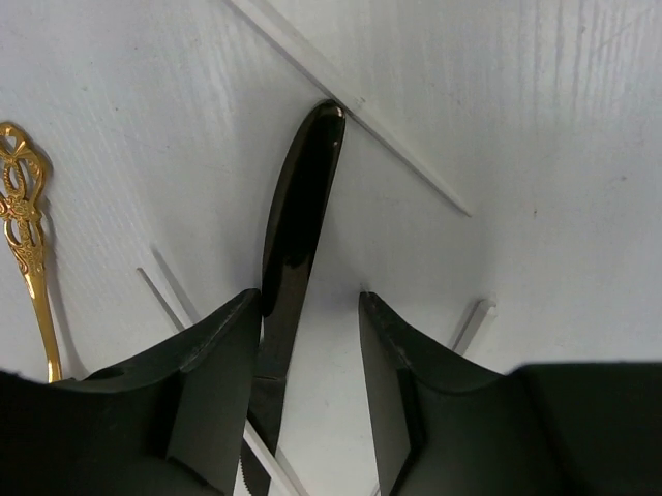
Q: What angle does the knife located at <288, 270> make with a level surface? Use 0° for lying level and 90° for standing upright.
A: 0°
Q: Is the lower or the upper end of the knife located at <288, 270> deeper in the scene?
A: the lower end
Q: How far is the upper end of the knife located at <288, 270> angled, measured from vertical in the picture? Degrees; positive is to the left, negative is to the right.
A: -10
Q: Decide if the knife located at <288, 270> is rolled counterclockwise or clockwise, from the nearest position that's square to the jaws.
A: clockwise
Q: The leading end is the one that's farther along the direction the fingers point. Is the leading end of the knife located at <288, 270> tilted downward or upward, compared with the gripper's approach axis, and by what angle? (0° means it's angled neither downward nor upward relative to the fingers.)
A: 72° upward
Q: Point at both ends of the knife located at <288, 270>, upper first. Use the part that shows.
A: <318, 97> and <258, 451>
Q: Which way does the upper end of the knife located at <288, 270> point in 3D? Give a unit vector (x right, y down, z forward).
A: x=0.19, y=-0.84, z=-0.51
